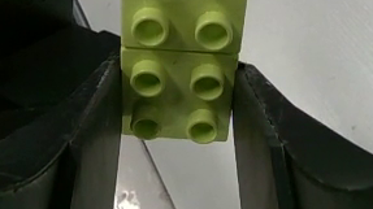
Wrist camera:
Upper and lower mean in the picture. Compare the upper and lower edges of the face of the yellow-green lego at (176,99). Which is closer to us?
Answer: the upper edge
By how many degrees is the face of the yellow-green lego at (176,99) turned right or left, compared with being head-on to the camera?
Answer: left by 5°
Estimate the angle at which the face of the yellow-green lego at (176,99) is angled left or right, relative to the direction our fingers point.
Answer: left by 3°
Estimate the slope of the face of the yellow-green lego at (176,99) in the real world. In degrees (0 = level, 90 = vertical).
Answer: 51°
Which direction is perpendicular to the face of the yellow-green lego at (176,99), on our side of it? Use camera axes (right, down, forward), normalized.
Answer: x=-0.05, y=0.60, z=-0.80
